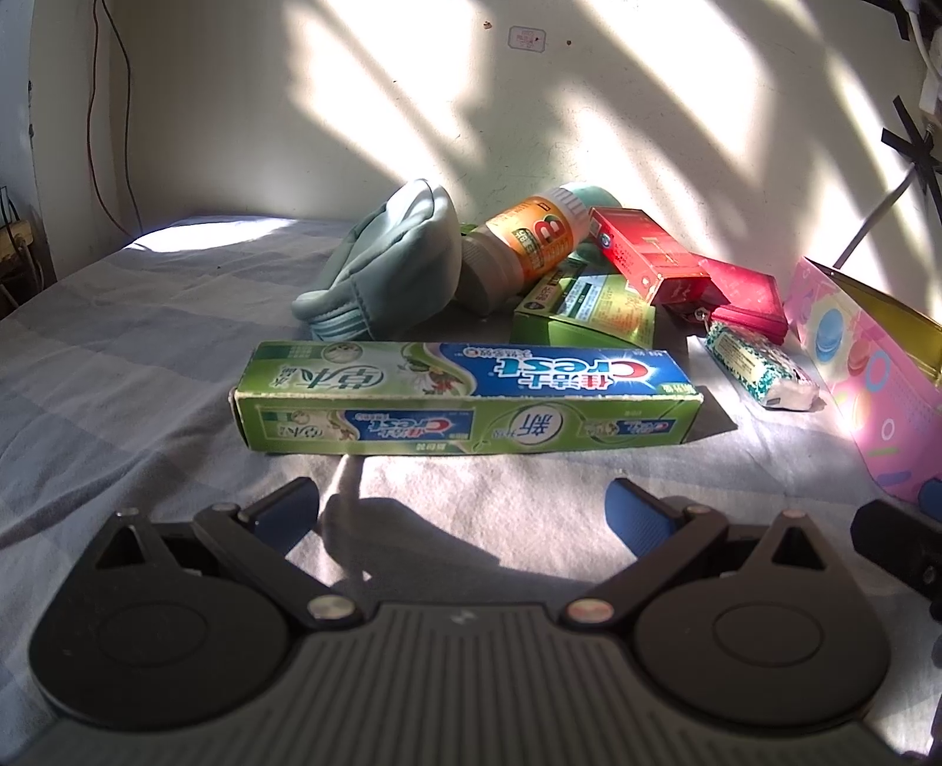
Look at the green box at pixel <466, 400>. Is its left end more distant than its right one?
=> Nope.
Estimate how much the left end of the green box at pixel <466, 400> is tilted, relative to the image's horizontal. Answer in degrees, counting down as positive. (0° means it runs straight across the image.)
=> -1
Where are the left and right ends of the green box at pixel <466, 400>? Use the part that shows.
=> <230, 395> and <702, 401>
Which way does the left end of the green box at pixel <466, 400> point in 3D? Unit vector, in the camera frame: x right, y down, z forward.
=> [-0.99, -0.02, -0.14]
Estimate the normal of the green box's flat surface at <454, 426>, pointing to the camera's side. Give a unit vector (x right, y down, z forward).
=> [0.12, 0.56, -0.82]
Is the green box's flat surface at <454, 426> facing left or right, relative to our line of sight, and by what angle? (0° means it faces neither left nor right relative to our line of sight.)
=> Right by 7°.
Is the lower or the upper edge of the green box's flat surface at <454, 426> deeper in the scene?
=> The lower edge.
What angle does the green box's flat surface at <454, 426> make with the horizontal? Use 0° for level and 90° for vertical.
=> 87°.
